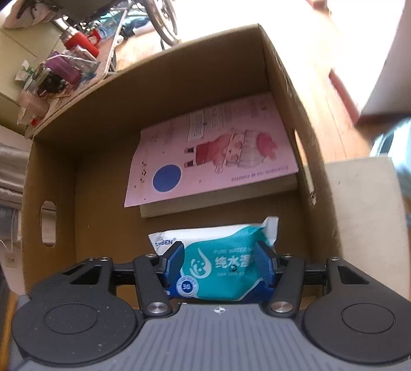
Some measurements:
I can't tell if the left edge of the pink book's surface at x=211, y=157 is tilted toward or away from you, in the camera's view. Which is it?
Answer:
away from me
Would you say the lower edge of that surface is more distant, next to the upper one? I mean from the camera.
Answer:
no
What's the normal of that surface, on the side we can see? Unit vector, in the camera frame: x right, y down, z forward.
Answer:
x=-0.33, y=-0.46, z=-0.83
